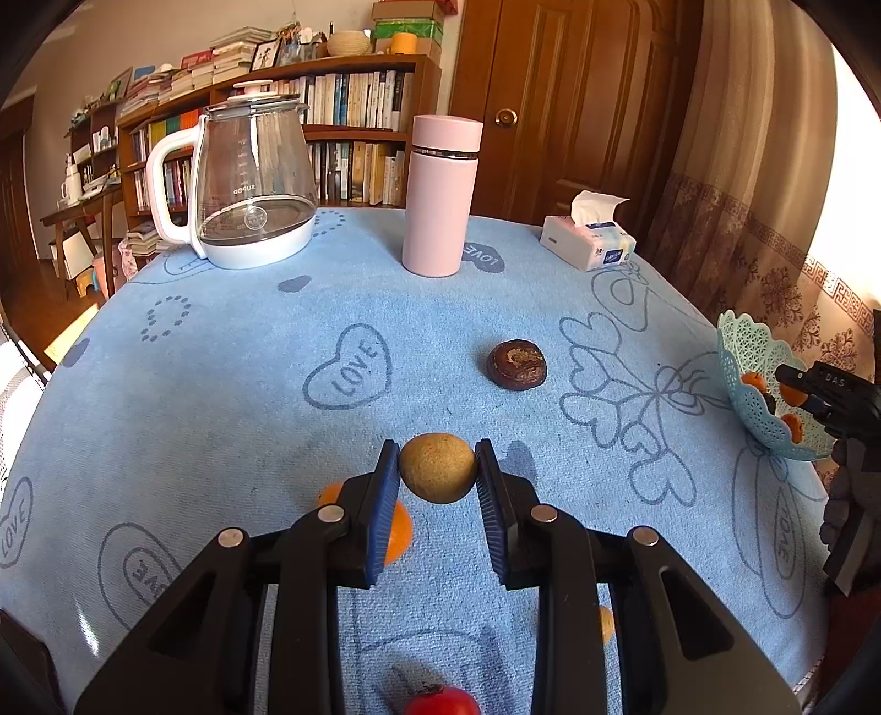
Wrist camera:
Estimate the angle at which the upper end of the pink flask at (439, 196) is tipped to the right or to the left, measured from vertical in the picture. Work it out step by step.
Ends: upper (451, 116); lower (428, 277)
Result: 8 degrees right

